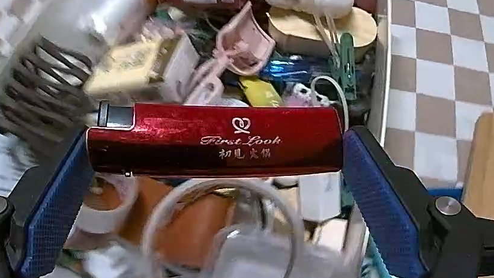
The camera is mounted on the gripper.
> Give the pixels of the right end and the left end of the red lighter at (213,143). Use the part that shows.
(342,142) and (86,135)
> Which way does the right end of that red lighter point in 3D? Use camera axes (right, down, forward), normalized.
x=0.98, y=0.01, z=0.21
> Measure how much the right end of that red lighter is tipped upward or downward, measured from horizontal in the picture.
Down by 1 degree
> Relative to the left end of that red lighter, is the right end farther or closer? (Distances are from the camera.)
Farther
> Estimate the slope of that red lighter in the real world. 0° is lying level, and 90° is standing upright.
17 degrees
